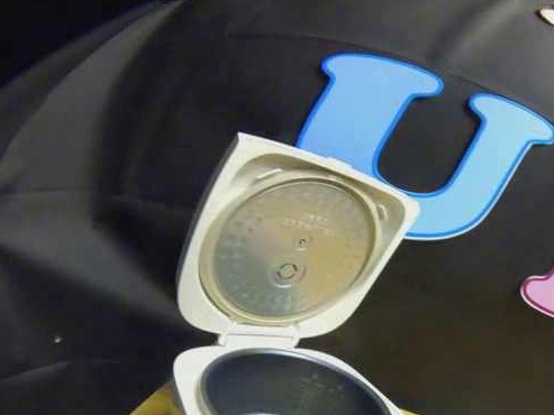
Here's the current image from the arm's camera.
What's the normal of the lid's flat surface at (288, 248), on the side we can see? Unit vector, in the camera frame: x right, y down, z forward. x=0.37, y=0.25, z=-0.90
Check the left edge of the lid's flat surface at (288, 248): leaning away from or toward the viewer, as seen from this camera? Toward the viewer
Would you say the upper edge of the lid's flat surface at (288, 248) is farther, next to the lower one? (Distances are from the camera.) No
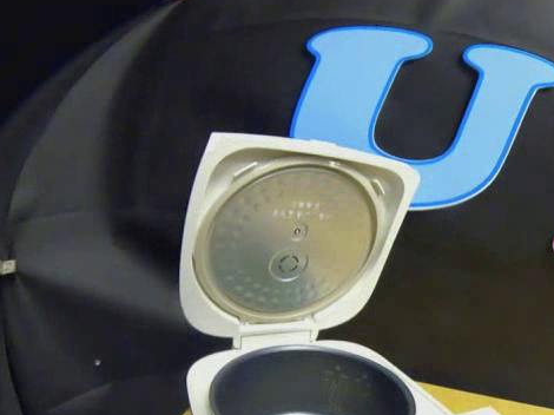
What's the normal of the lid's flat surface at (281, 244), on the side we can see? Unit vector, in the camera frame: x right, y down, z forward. x=0.29, y=0.21, z=-0.93
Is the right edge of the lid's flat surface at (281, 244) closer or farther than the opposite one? Farther
